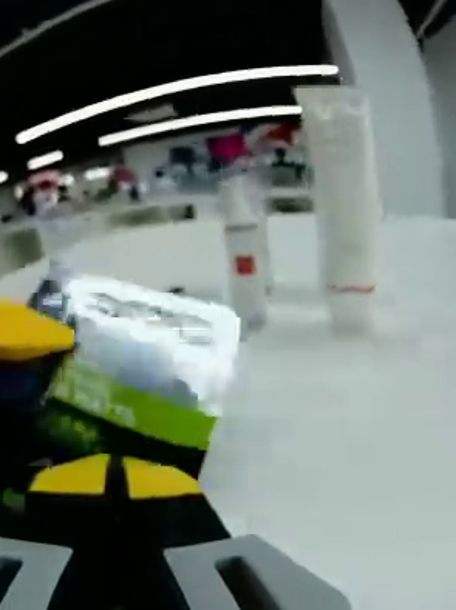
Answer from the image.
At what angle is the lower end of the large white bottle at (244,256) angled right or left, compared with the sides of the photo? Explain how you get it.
Ends: lower (251,333); upper (233,180)
Result: right by 7 degrees
